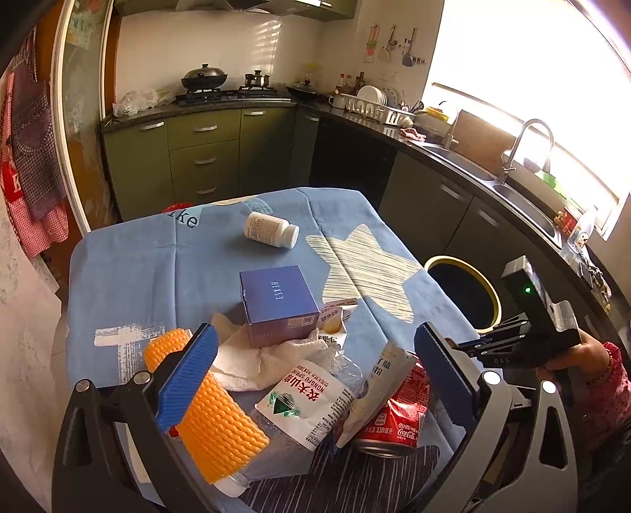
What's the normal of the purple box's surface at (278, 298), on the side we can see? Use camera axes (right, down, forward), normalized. [0.17, -0.76, -0.63]
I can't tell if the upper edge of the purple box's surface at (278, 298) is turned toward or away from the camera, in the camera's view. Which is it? away
